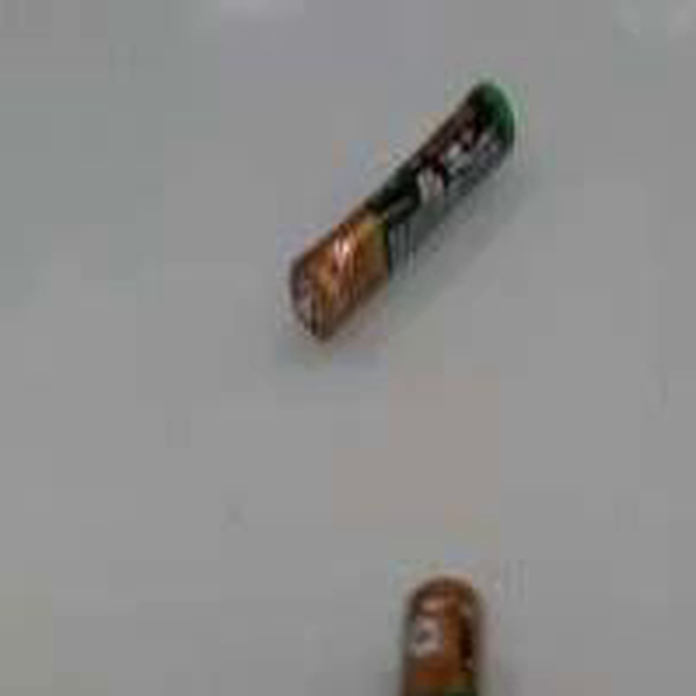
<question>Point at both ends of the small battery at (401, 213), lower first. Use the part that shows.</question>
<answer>(299, 318) and (509, 103)</answer>
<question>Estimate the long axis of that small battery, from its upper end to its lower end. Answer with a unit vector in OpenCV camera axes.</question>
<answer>(-0.71, 0.54, -0.46)</answer>
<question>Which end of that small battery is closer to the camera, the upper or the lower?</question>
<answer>the lower end</answer>
